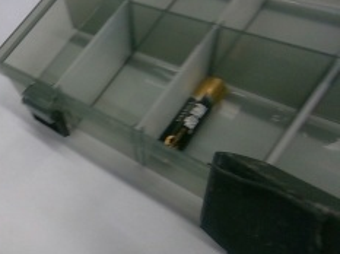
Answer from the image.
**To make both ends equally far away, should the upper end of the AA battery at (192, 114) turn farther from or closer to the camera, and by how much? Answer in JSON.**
{"turn": "closer", "degrees": 23}

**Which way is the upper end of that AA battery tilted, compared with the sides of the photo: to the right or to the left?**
Right

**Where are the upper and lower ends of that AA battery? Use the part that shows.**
(219, 78) and (168, 146)

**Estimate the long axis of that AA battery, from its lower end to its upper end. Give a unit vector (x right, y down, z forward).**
[0.54, -0.77, 0.34]

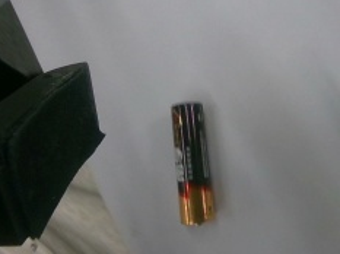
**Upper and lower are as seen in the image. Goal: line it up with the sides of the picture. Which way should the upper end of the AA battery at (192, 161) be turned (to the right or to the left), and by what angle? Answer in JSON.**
{"turn": "right", "degrees": 6}

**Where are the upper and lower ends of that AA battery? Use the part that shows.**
(186, 102) and (198, 225)

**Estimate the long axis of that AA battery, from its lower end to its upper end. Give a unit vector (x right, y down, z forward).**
[-0.10, -0.99, 0.05]

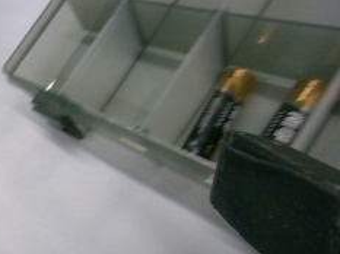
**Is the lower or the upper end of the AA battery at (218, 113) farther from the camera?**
Upper

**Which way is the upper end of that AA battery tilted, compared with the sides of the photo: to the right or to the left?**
Right

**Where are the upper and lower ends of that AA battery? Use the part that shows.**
(244, 69) and (195, 154)

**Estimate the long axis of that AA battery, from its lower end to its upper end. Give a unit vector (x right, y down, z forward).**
[0.45, -0.85, 0.28]

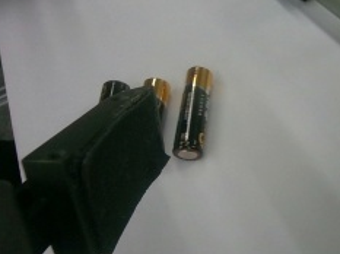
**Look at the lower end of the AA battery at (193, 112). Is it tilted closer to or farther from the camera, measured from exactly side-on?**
Closer

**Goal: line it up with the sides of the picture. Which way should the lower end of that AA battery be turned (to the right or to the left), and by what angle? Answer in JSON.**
{"turn": "right", "degrees": 9}

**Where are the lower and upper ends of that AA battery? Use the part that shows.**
(186, 159) and (200, 66)

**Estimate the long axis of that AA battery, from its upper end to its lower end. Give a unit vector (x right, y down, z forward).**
[-0.15, 0.88, -0.46]

